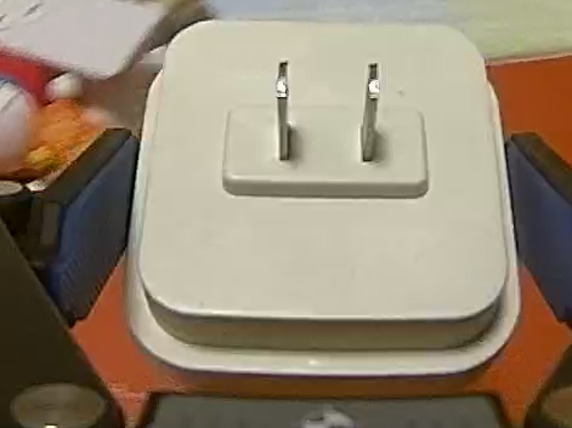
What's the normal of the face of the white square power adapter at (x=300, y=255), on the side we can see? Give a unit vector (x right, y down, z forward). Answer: (0.00, -0.53, -0.85)
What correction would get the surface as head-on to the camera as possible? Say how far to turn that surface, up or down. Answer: turn it 30 degrees down
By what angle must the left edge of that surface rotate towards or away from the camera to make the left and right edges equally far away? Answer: turn it 1 degree away from the camera
